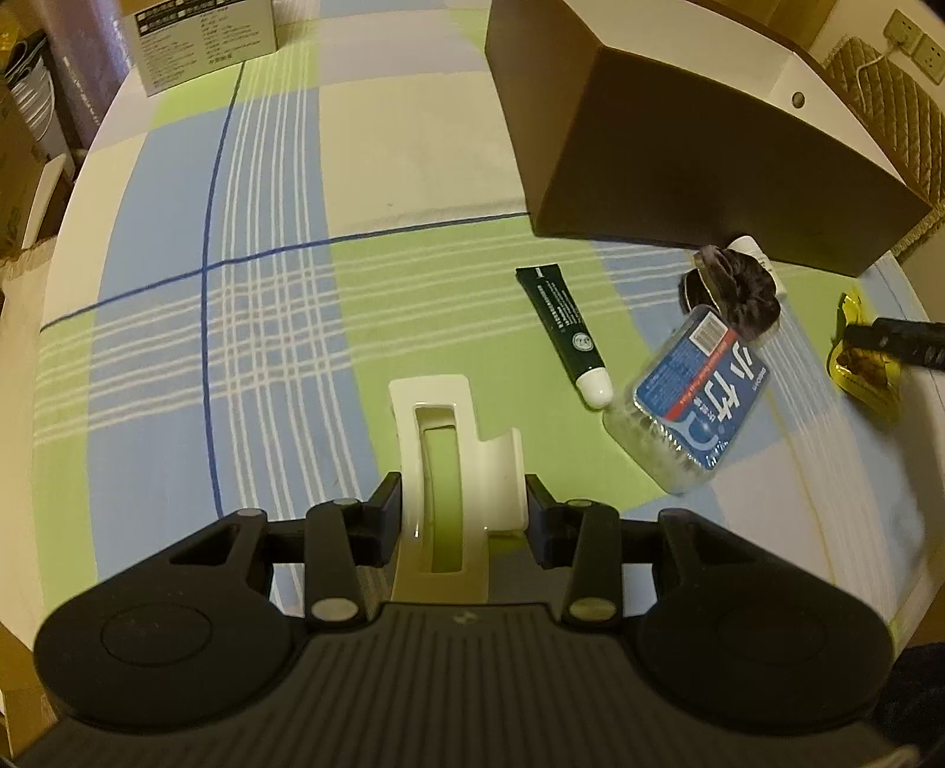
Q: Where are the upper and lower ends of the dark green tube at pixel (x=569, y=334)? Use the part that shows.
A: (x=533, y=260) and (x=603, y=410)
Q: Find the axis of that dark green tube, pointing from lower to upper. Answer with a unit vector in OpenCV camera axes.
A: [-0.27, -0.85, 0.45]
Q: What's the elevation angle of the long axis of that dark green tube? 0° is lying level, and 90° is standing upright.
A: 8°
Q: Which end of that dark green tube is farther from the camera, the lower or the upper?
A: Upper
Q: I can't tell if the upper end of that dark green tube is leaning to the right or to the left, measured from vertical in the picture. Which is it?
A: Left
